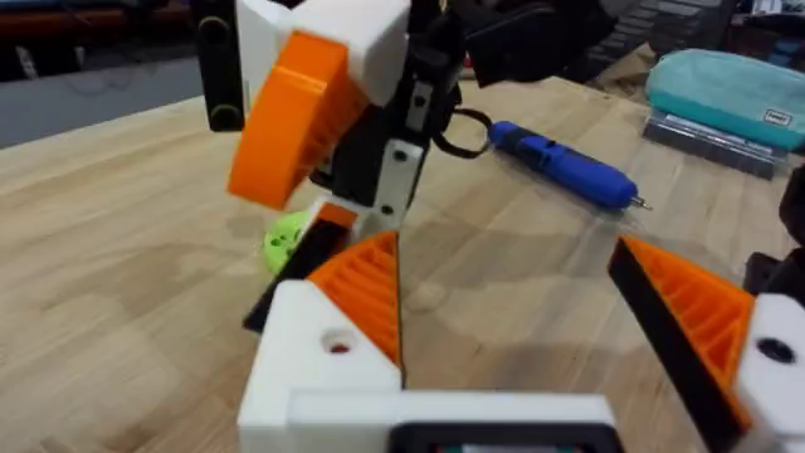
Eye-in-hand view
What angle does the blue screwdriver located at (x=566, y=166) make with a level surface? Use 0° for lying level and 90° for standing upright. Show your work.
Ends: right (x=649, y=209); left (x=490, y=127)
Axis, left to right (right, down, forward): (0.66, 0.51, -0.55)
Up: (0.13, -0.79, -0.60)
Result: 1°
